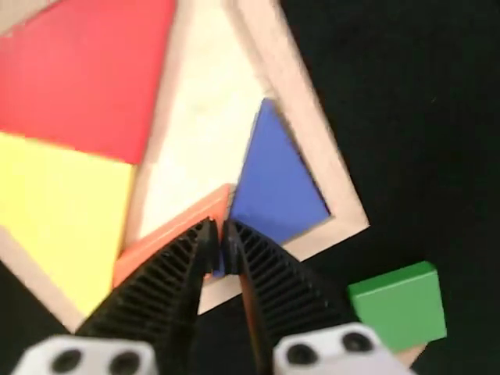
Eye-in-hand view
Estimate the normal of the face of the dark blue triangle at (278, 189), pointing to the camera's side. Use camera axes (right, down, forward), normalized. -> (0.11, 0.35, -0.93)
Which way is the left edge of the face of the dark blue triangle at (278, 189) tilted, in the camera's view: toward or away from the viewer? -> Toward
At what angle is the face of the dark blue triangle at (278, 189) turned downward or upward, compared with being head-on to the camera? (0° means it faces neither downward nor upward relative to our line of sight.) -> 21° down
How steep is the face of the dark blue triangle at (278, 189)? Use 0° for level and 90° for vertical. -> 2°
